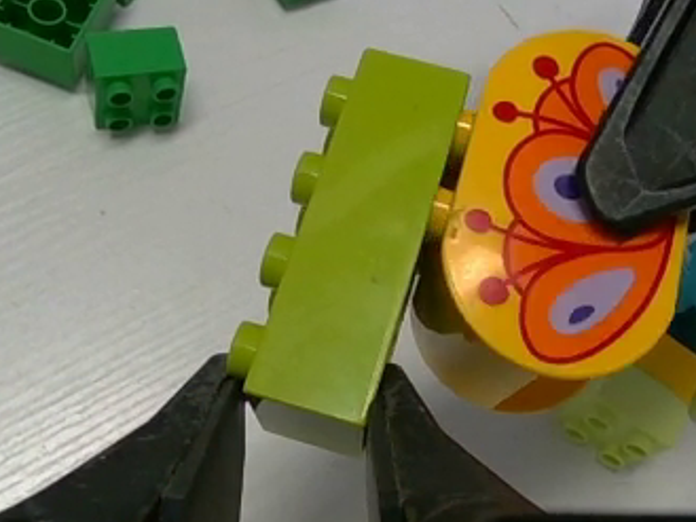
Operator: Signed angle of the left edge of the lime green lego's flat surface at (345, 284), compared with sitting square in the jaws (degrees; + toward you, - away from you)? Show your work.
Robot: Normal (right, down, forward): x=-0.07, y=-0.32, z=-0.95
Line between the fingertips: x=1.00, y=0.00, z=0.00
Result: -4
